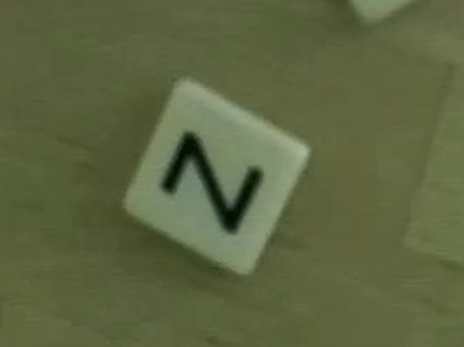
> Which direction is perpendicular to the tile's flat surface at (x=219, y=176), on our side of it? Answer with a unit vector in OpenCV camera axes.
(-0.21, 0.06, -0.98)
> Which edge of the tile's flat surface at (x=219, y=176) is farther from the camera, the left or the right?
the left edge
